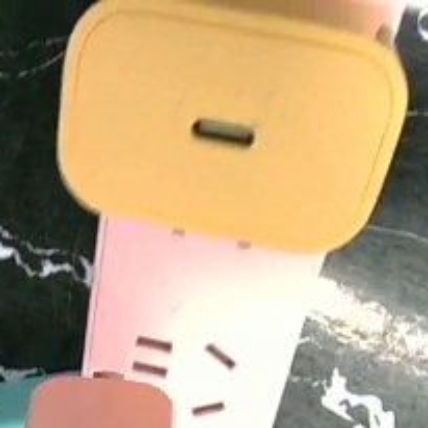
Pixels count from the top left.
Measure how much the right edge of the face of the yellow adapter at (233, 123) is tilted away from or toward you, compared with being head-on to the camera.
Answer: 5° toward
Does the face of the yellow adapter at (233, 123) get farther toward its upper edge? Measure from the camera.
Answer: No
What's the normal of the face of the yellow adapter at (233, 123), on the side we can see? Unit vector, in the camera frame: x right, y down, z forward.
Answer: [-0.10, 0.37, -0.92]
